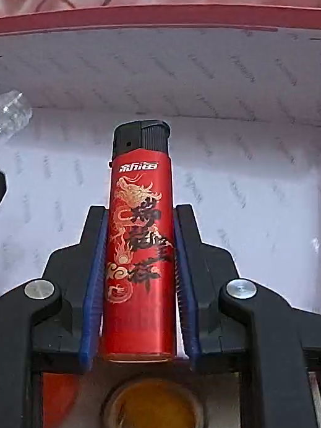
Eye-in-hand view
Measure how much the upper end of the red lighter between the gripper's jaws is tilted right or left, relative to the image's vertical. 0°
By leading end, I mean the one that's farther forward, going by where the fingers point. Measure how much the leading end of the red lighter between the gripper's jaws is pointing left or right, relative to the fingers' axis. 0°
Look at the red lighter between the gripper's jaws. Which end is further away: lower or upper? the upper end
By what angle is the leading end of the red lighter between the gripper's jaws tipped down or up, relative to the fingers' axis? up by 31°
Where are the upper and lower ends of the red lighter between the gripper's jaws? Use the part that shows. column 140, row 120 and column 141, row 362
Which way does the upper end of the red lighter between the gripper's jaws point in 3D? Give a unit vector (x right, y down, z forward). (-0.03, -0.86, 0.50)
